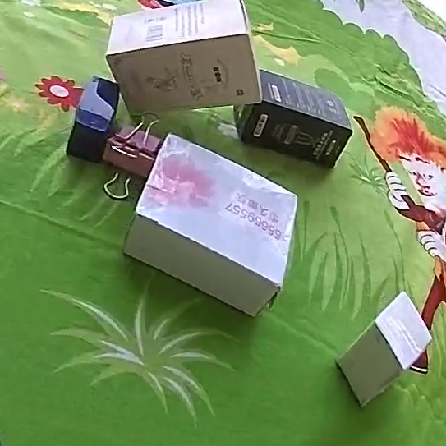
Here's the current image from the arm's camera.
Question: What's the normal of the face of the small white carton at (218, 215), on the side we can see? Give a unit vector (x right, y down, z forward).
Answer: (0.35, -0.57, -0.75)

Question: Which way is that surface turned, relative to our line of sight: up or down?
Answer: up

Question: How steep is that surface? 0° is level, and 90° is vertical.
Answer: 2°

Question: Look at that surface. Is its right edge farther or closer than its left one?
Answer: farther

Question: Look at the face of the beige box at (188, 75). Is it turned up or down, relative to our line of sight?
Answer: down

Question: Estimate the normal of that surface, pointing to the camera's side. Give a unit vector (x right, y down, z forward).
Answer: (-0.04, 0.76, -0.65)

